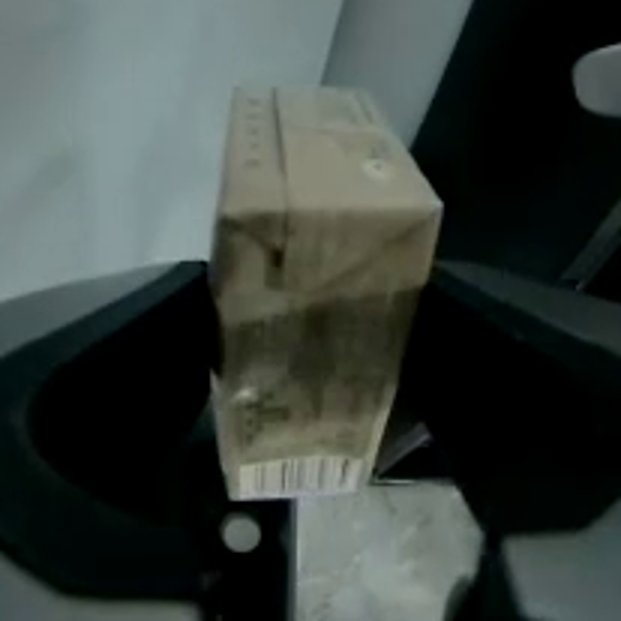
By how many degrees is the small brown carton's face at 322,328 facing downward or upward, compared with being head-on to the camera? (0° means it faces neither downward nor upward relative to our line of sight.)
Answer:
Down by 45°.
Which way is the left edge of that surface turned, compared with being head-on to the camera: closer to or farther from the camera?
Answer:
Closer.
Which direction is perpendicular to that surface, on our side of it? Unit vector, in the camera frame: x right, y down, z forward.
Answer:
[0.14, 0.67, -0.73]
